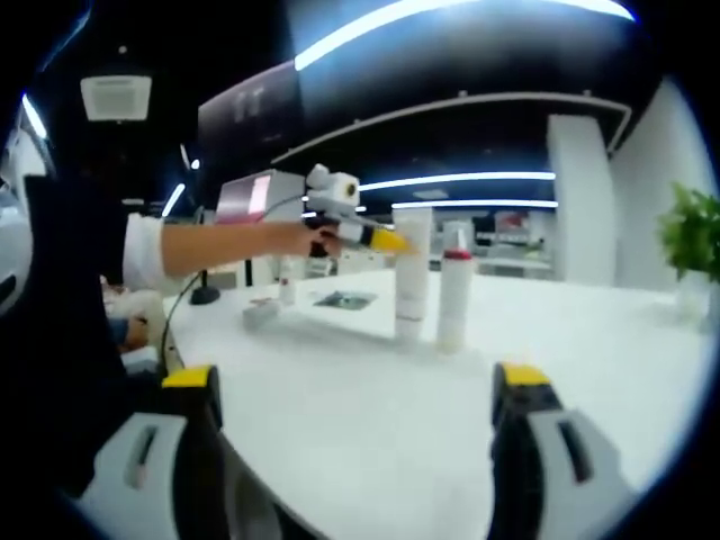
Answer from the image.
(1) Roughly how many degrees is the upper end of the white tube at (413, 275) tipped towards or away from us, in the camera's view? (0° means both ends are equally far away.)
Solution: Towards us by 6 degrees
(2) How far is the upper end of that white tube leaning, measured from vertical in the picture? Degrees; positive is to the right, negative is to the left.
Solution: 5
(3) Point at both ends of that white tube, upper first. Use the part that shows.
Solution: (417, 208) and (405, 343)
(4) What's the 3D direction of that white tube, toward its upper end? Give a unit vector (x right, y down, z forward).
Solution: (0.07, -0.99, -0.09)
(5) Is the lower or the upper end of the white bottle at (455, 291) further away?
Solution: The lower end
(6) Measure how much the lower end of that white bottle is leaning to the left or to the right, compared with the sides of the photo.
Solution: To the left by 5 degrees
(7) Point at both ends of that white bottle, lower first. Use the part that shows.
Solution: (448, 352) and (458, 229)
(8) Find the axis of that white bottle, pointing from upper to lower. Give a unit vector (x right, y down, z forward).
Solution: (-0.02, 1.00, 0.09)
